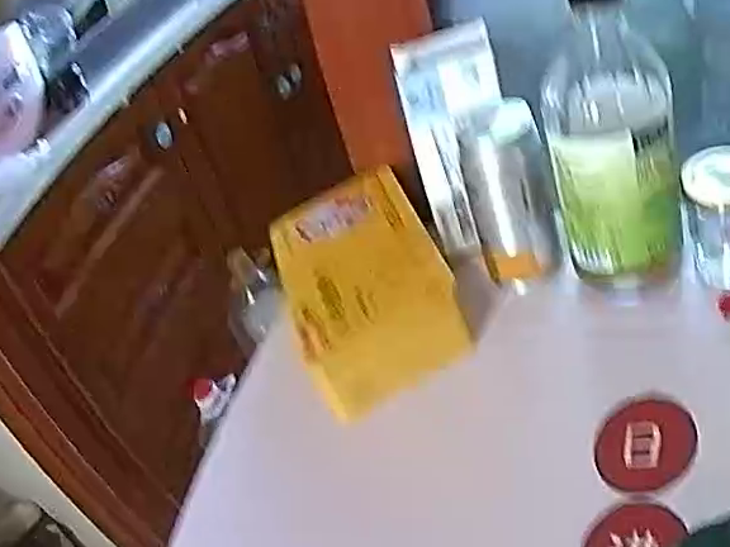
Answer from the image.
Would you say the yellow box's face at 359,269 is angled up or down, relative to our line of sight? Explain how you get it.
Normal (right, down, forward): x=-0.36, y=-0.75, z=-0.55
Result: up

